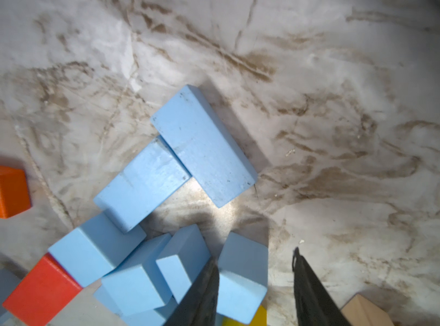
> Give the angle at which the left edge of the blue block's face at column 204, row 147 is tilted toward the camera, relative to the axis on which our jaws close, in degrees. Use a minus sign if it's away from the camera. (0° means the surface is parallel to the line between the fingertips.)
-4
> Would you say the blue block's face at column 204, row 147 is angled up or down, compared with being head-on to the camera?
down
